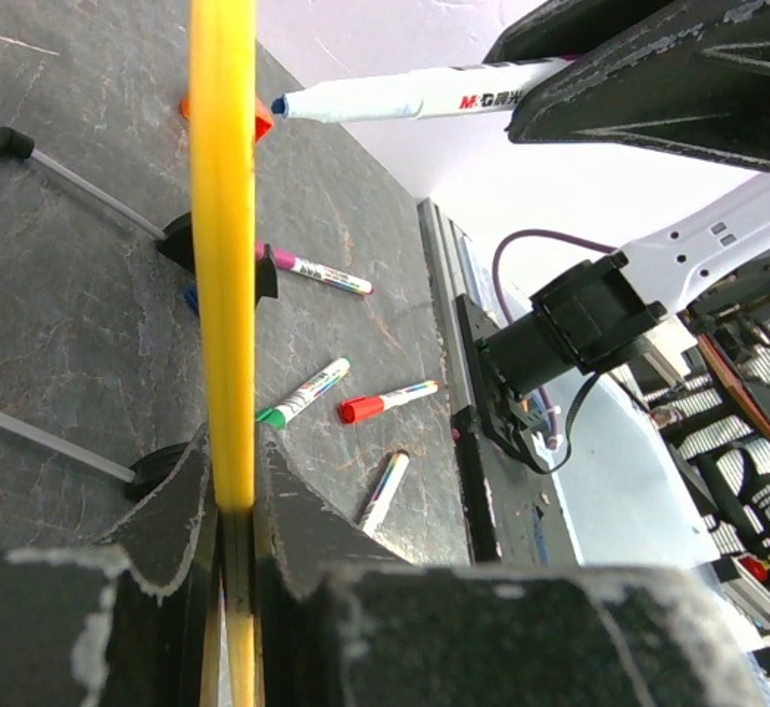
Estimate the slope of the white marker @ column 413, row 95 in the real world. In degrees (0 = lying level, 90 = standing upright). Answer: 39 deg
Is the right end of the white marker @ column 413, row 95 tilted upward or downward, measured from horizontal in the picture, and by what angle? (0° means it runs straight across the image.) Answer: up by 6 deg
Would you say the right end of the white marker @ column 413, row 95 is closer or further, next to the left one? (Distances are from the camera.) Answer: further
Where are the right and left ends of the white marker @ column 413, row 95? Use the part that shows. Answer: column 570, row 79 and column 271, row 110
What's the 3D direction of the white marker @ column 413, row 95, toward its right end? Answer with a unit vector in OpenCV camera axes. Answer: [0.91, -0.17, 0.38]
